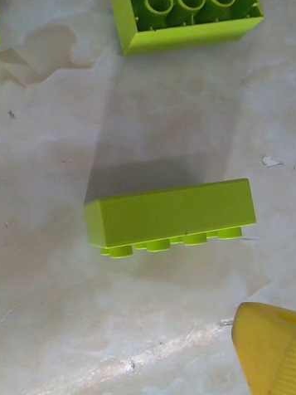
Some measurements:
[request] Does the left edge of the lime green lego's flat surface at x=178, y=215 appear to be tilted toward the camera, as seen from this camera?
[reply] yes
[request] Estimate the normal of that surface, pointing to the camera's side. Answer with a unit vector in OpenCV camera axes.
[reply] x=0.35, y=-0.09, z=-0.93
